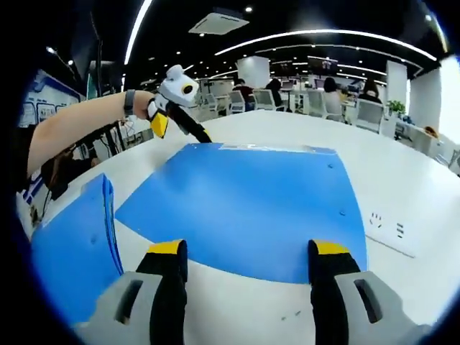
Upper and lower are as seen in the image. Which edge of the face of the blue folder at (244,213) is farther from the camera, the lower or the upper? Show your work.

Normal (right, down, forward): (-0.15, -0.83, -0.54)
Result: upper

